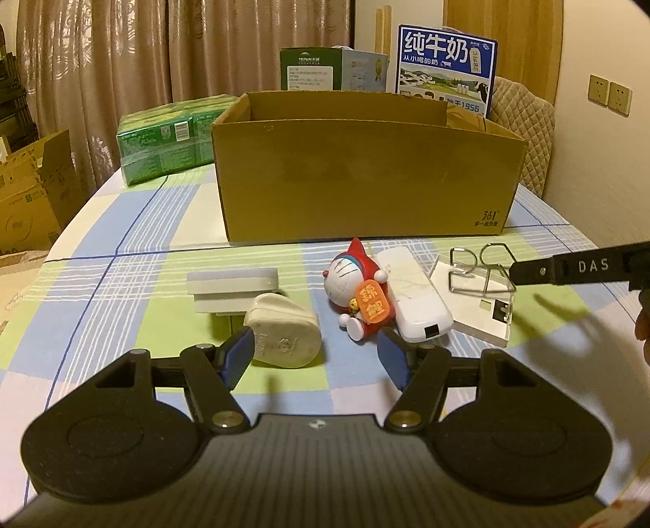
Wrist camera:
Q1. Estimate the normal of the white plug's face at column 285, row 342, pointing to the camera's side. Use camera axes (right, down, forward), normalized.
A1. x=0.15, y=0.46, z=-0.87

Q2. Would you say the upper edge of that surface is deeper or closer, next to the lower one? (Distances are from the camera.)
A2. Closer.

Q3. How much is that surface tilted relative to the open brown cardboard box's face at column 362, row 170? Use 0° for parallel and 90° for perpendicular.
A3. 13 deg.

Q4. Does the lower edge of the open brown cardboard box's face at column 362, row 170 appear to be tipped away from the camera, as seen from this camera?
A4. Yes.

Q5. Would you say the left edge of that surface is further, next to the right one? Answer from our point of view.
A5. No.

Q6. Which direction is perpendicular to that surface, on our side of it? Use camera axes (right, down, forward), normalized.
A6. x=0.10, y=0.65, z=-0.75

